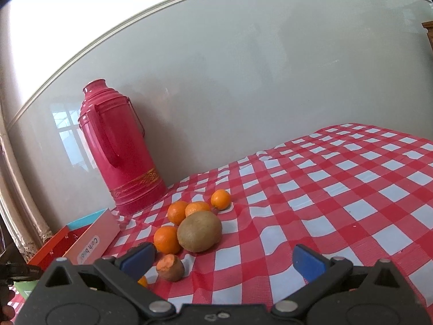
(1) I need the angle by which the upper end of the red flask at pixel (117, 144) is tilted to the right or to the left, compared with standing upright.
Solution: 3 degrees right.
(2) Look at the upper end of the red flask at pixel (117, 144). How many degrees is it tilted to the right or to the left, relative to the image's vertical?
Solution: 20 degrees left.
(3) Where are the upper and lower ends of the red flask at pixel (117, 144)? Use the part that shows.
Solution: (96, 79) and (144, 208)
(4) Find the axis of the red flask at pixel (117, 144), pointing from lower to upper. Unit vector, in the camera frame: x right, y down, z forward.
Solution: x=-0.30, y=-0.93, z=-0.22
